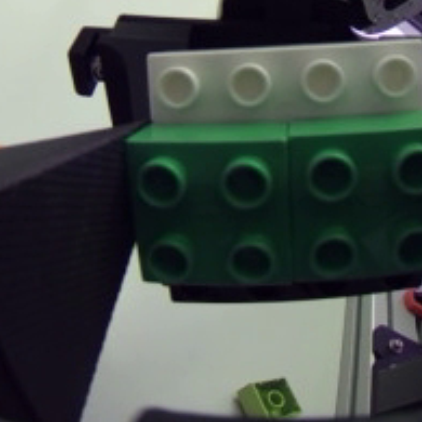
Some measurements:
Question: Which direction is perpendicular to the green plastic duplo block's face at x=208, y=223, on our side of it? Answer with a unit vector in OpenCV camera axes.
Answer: x=-0.15, y=0.34, z=-0.93

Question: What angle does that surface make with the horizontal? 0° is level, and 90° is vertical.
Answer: 74 deg.

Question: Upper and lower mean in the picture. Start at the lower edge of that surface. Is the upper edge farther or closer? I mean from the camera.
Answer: Closer.

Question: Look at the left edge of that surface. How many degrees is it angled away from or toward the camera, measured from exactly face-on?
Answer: 9 deg away.

